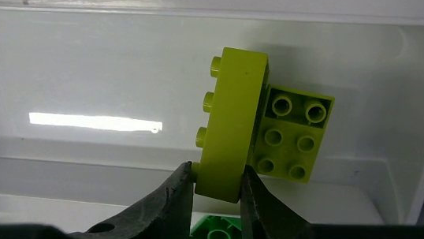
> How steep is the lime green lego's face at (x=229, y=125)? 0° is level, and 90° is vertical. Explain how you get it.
Normal (right, down, forward): (-0.13, 0.03, -0.99)
Up: (-0.15, 0.32, -0.94)
Result: 17 degrees
